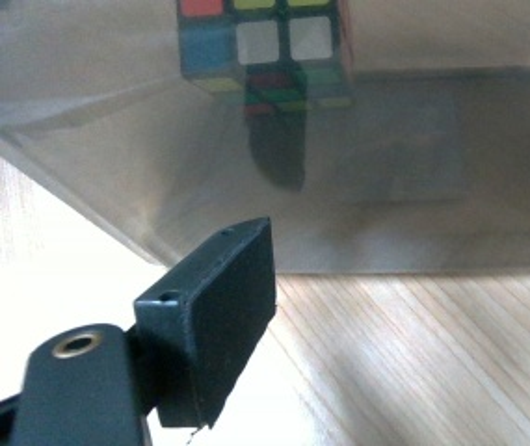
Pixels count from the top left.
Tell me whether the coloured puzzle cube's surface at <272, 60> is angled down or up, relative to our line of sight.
Down

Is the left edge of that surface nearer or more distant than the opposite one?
More distant

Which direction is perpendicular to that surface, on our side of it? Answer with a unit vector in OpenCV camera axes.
x=-0.19, y=0.82, z=-0.53

